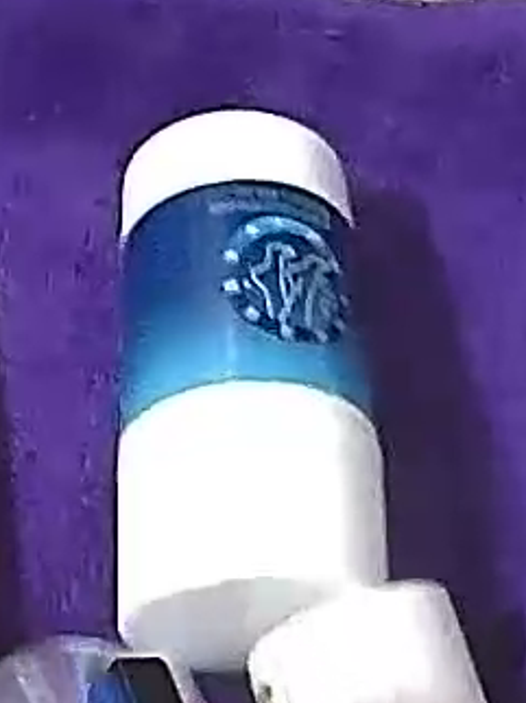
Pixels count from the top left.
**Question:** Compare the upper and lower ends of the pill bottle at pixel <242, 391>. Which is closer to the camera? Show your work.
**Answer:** Ends: upper <237, 112>; lower <236, 671>
Axis, lower to upper (right, down, forward): [-0.01, -0.85, 0.53]
Result: the lower end

